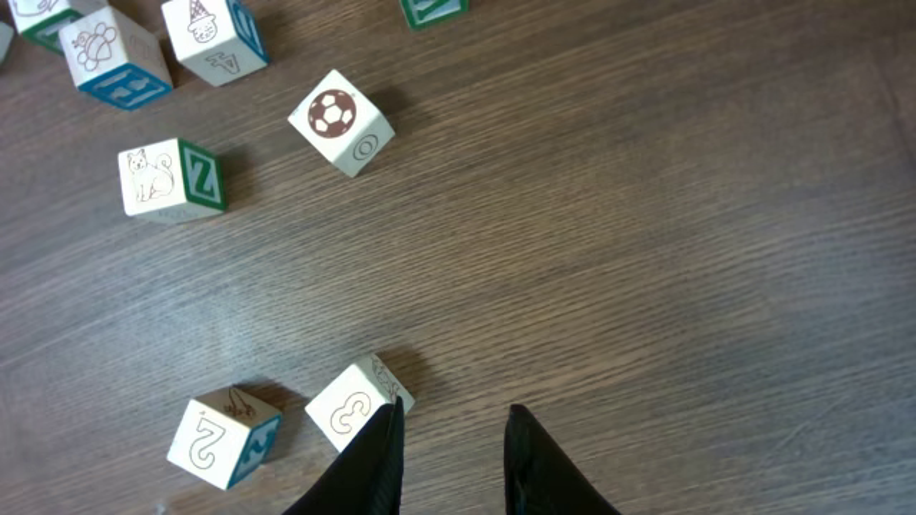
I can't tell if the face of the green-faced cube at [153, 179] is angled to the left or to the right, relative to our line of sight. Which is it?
Left
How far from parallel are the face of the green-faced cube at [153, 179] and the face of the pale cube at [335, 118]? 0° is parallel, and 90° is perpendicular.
1°
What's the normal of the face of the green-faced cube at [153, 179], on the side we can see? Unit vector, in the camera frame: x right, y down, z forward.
x=-0.09, y=-0.06, z=-0.99
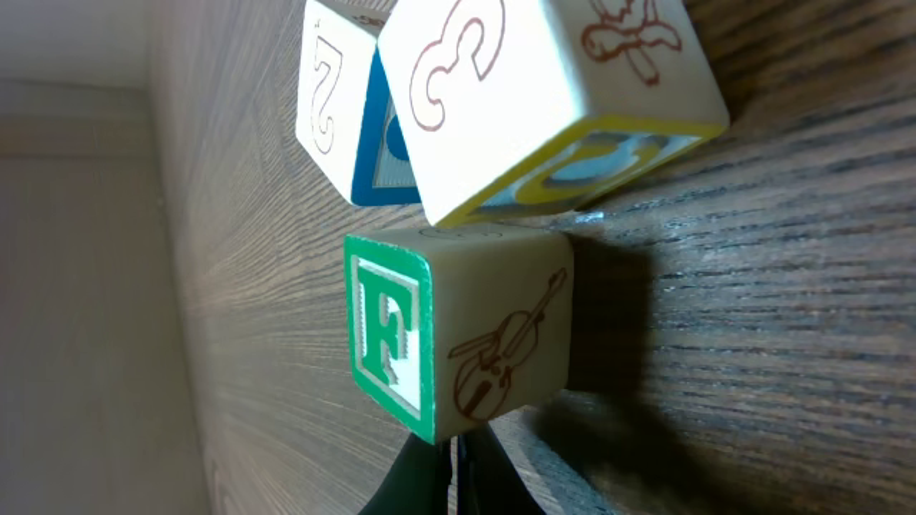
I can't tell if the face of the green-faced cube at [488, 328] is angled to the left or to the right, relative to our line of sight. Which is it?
Right
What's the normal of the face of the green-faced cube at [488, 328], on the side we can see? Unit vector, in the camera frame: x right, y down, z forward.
x=0.57, y=0.14, z=-0.81
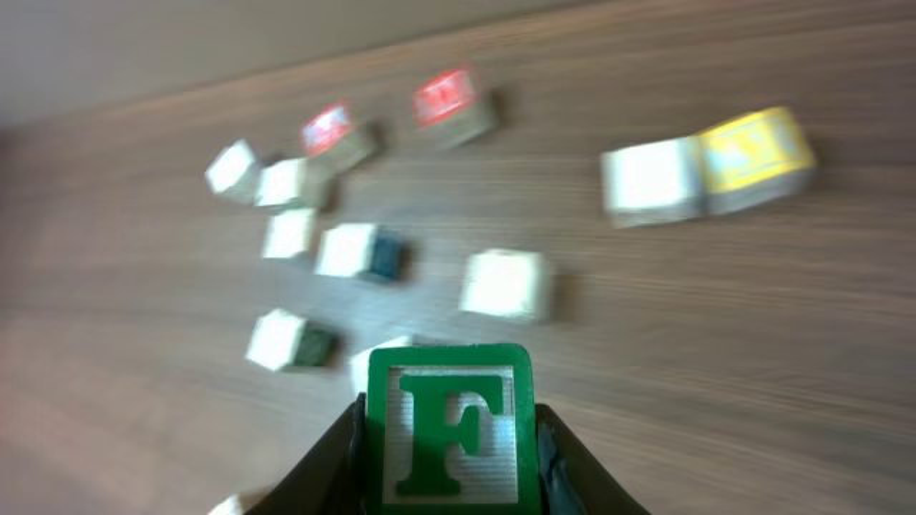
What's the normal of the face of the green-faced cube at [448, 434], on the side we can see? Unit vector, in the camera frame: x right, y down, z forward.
x=-0.02, y=-0.31, z=-0.95
